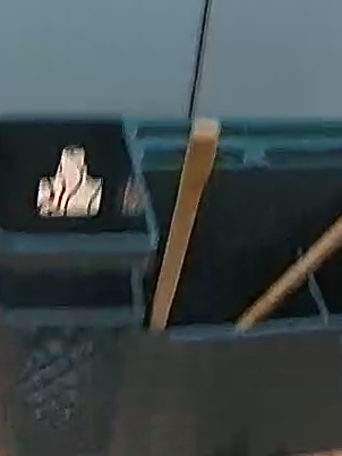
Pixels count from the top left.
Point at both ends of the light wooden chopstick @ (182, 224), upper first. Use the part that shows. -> (208, 118) and (154, 330)
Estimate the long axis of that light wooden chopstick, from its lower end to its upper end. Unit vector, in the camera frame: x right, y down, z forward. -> [0.15, -0.64, -0.75]
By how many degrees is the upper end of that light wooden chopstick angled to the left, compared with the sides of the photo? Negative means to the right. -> -14
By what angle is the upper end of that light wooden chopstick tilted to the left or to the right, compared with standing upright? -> 2° to the right
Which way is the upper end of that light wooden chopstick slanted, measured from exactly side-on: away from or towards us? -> towards us
